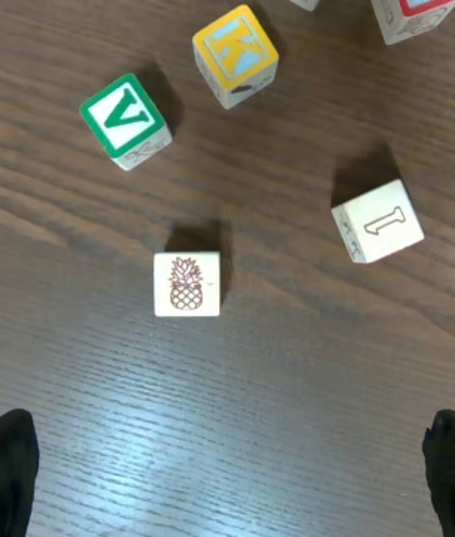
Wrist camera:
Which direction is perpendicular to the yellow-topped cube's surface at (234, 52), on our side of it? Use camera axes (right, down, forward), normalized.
[0.02, 0.05, -1.00]
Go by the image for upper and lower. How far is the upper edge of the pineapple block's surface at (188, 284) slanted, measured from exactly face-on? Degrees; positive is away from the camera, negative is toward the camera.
-4
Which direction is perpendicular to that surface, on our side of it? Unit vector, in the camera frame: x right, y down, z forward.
[0.00, 0.04, -1.00]
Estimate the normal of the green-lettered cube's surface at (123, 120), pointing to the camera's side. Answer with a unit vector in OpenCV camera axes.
[-0.01, 0.02, -1.00]
